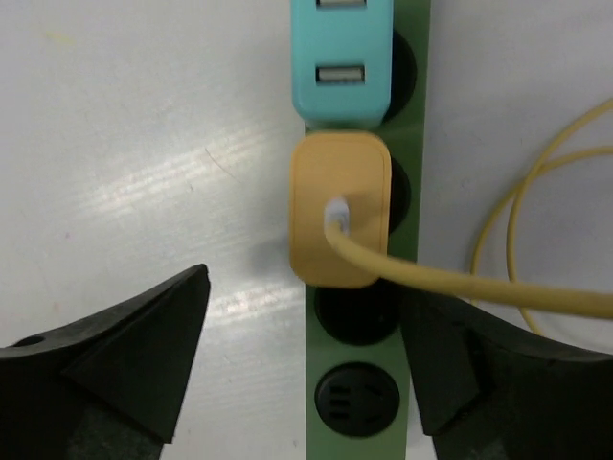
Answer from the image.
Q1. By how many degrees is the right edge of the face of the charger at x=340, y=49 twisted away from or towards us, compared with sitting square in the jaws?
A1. 4 deg towards

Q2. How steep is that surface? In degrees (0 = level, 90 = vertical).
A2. 4 deg

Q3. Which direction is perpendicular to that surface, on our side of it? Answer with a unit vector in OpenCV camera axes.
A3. x=-0.10, y=0.26, z=-0.96

